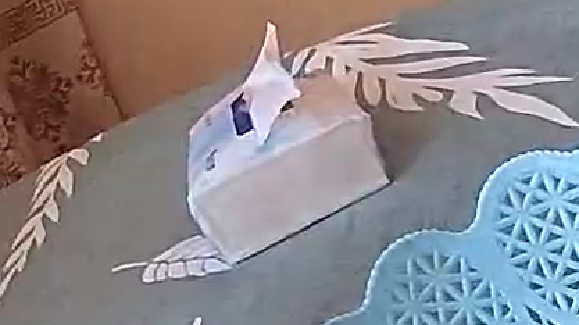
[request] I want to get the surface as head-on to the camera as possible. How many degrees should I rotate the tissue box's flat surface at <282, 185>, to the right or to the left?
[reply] turn it left by 5°
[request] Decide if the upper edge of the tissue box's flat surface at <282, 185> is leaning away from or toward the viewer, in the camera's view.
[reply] toward
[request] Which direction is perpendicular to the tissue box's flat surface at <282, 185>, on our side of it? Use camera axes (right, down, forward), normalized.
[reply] [0.08, 0.24, -0.97]
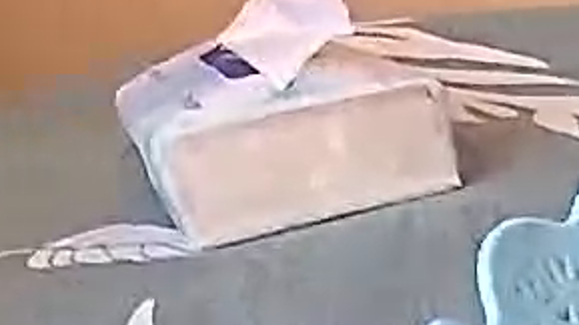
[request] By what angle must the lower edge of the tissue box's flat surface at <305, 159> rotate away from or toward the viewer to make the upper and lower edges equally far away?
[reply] turn it toward the viewer by 7°
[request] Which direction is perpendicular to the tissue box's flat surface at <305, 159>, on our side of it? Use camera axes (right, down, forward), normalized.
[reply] [0.18, 0.13, -0.98]
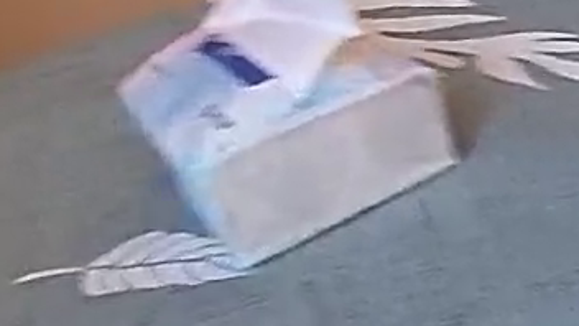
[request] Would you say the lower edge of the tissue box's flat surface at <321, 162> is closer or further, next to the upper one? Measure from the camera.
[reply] further
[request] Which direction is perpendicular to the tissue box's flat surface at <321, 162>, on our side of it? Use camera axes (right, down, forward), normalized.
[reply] [0.34, 0.24, -0.91]
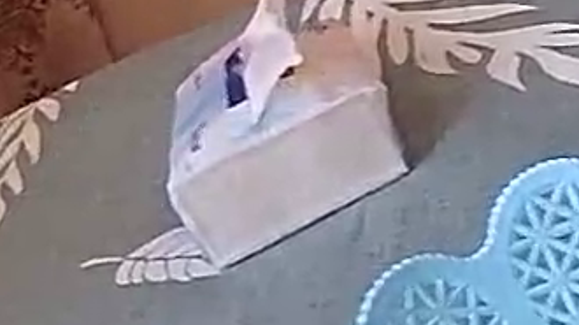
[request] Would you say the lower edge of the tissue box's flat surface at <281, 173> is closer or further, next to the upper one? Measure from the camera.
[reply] further
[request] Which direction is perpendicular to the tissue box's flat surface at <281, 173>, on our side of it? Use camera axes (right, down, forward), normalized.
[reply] [0.04, 0.32, -0.95]
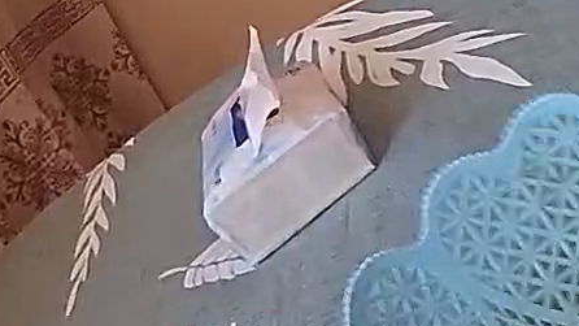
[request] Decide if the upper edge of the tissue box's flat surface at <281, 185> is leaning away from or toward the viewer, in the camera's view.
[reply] toward
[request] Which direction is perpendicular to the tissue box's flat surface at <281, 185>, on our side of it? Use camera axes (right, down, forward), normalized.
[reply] [0.07, 0.31, -0.95]
